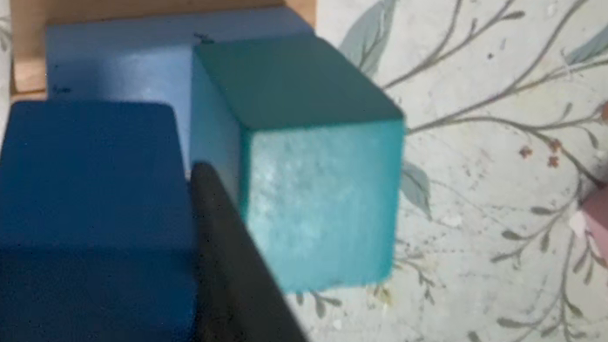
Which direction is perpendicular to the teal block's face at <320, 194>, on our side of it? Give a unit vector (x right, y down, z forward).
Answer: [0.39, 0.55, -0.74]
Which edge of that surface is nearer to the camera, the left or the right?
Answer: left
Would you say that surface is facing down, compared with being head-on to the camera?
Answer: yes
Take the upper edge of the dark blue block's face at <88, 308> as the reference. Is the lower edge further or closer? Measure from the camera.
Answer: further
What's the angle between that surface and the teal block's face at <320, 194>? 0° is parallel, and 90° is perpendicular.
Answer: 11 deg
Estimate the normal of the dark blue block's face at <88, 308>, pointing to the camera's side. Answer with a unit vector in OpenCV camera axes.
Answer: [0.24, 0.50, -0.83]
